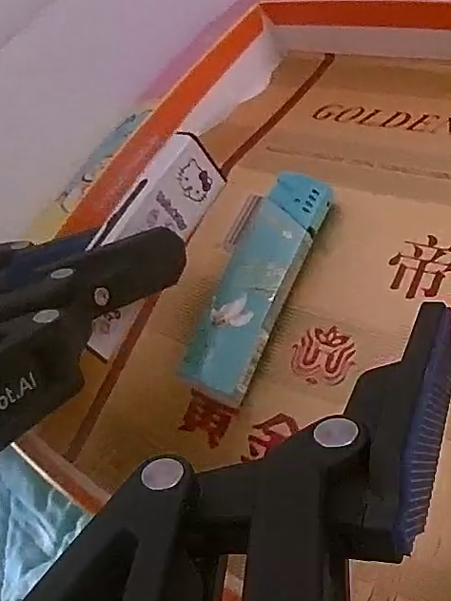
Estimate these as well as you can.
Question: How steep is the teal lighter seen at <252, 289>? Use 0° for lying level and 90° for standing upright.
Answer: 5°

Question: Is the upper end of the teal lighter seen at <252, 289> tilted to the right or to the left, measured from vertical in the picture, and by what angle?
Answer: 24° right

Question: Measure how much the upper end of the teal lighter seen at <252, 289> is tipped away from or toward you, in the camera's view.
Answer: 18° away

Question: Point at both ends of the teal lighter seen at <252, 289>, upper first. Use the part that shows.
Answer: <308, 174> and <202, 406>

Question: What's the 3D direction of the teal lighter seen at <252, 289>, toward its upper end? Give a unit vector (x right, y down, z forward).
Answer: x=0.43, y=-0.87, z=0.25

